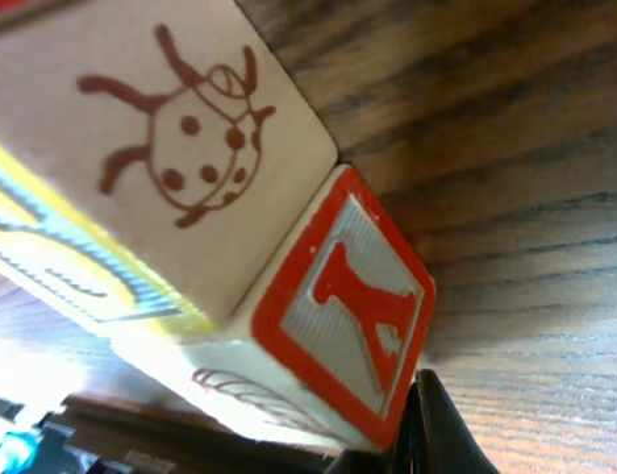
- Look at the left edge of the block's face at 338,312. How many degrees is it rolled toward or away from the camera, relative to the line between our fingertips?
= toward the camera by 56 deg
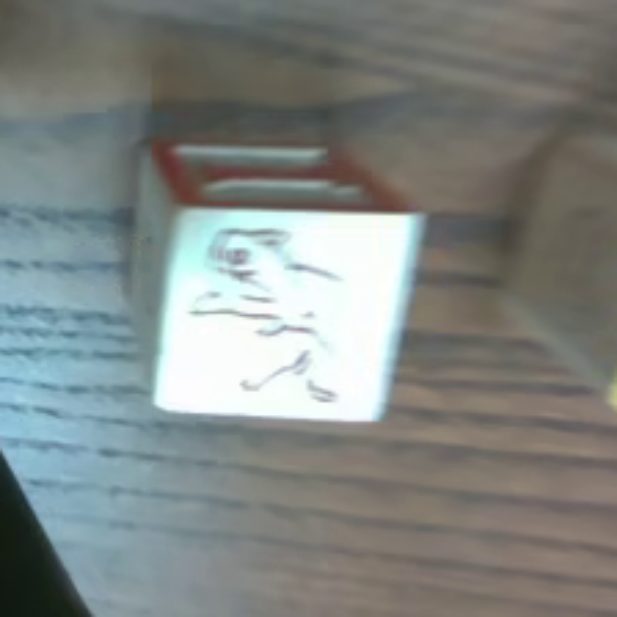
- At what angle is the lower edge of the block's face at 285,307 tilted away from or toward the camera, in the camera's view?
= away from the camera by 26 deg
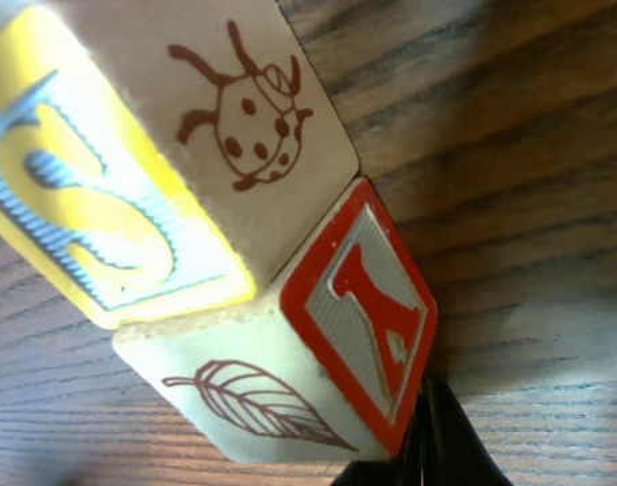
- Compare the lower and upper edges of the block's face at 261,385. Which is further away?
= the lower edge
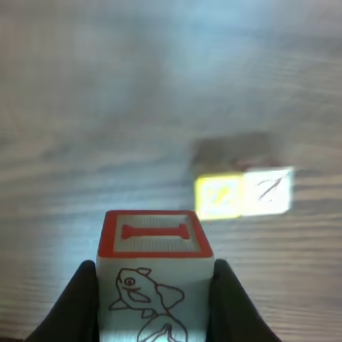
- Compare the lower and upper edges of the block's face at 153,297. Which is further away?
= the lower edge
